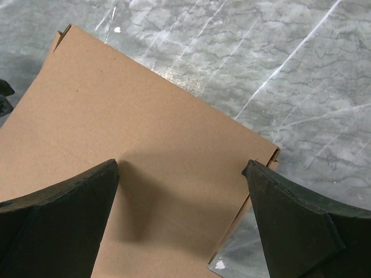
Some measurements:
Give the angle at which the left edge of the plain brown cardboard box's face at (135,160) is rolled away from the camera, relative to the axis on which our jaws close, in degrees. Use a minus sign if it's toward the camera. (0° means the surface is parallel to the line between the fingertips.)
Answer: 0
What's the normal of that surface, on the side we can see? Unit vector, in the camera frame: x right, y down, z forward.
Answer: [-0.03, -0.08, -1.00]
